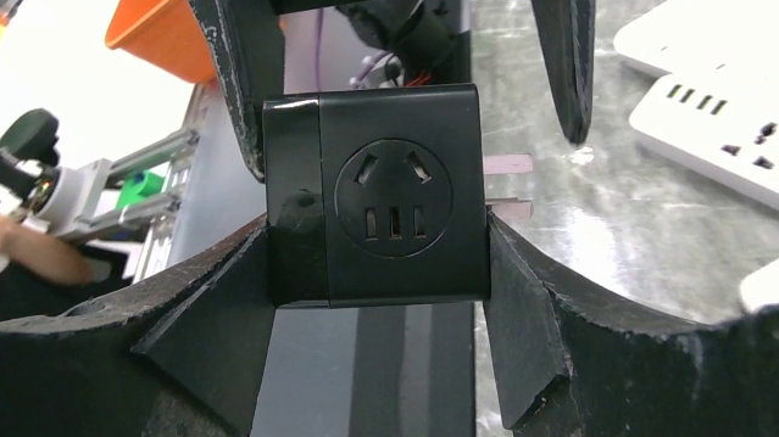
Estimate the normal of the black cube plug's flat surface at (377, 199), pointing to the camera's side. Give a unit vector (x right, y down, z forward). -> x=-0.07, y=0.06, z=-1.00
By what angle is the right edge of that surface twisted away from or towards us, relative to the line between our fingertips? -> 2 deg towards us.
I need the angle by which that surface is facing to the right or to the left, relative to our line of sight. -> 6 deg to the left.
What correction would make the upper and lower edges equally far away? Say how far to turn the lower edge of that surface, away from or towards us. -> Turn it 1 deg towards us.
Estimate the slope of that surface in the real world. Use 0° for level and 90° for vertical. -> 41 deg.
